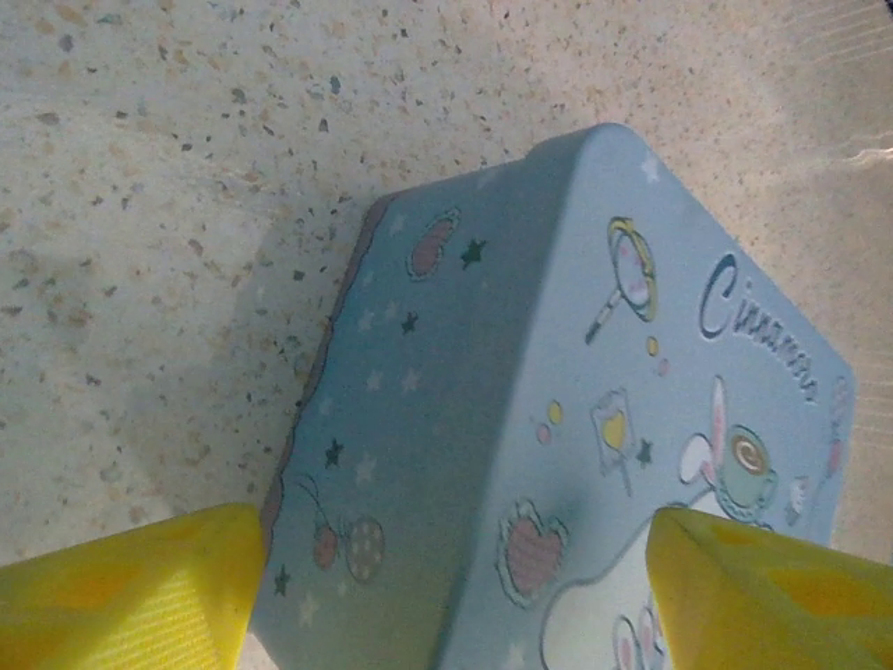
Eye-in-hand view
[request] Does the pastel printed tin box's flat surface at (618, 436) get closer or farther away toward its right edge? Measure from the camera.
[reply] farther away
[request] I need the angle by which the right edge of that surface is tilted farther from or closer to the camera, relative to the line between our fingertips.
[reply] farther from the camera by 39 deg
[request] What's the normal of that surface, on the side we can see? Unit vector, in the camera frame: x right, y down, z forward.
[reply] (0.61, 0.05, -0.79)
